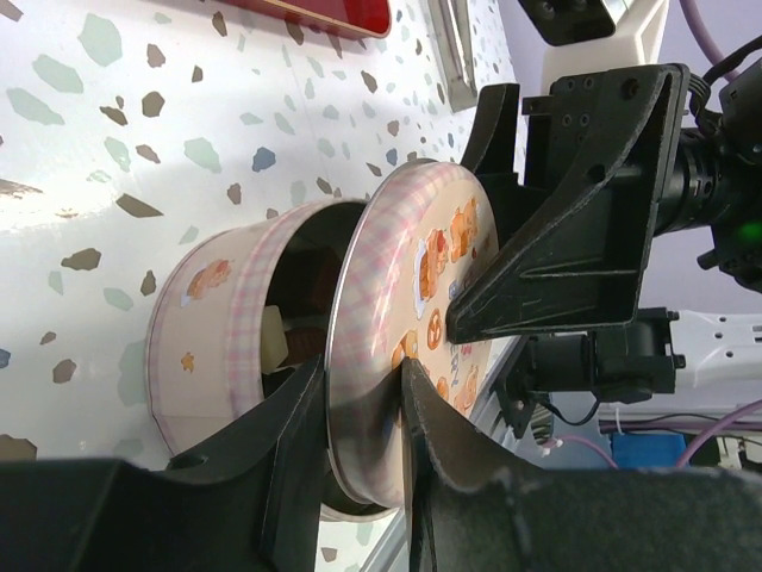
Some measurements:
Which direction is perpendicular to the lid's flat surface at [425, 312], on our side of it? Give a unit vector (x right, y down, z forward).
x=0.86, y=0.15, z=-0.48
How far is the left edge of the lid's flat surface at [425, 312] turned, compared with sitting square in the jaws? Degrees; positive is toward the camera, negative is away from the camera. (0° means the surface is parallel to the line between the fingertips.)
60
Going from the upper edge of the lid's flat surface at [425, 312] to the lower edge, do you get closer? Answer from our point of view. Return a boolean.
false
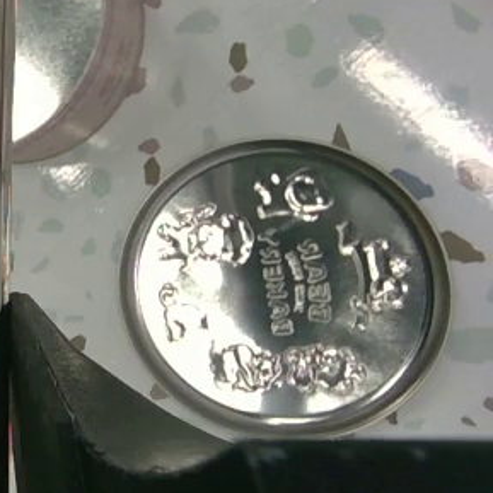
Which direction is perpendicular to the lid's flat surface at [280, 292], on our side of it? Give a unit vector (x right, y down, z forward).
x=-0.08, y=0.05, z=-1.00
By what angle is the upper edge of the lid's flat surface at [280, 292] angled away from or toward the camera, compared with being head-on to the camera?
toward by 6°
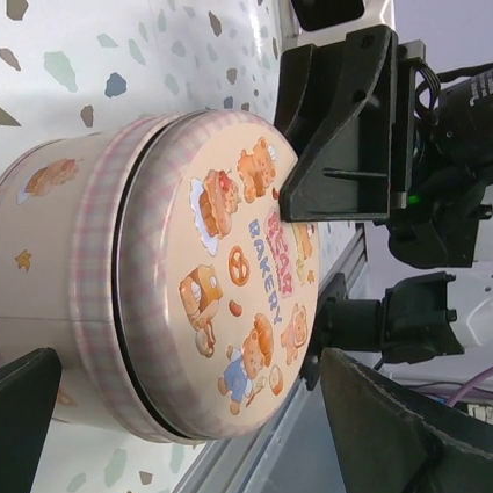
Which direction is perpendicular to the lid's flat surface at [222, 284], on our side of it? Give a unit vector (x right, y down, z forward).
x=0.87, y=-0.04, z=-0.50
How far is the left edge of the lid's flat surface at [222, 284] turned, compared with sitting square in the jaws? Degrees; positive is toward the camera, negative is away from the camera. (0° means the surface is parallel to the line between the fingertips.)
55
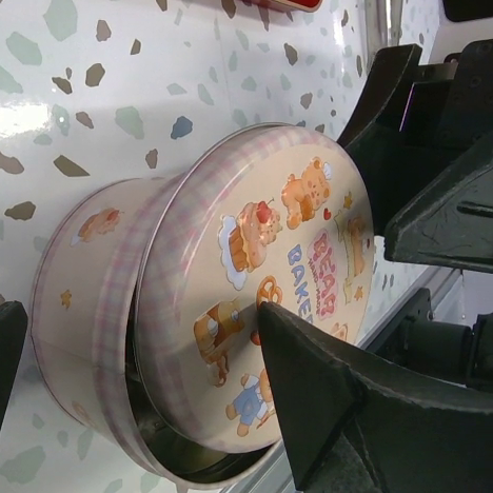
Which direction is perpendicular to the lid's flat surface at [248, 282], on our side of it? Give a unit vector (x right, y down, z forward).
x=0.74, y=0.15, z=-0.65
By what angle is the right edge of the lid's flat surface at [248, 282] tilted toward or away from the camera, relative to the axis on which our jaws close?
away by 36°
